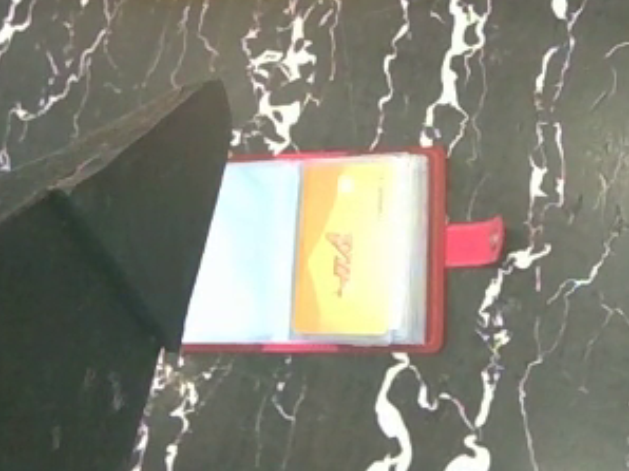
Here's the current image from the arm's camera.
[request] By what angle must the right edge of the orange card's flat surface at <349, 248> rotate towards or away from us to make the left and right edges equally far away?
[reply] Turn it 28 degrees away from us.
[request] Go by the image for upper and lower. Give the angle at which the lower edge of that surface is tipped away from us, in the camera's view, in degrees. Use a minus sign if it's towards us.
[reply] -4
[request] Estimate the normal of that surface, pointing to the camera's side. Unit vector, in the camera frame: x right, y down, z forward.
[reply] (-0.50, -0.08, -0.86)
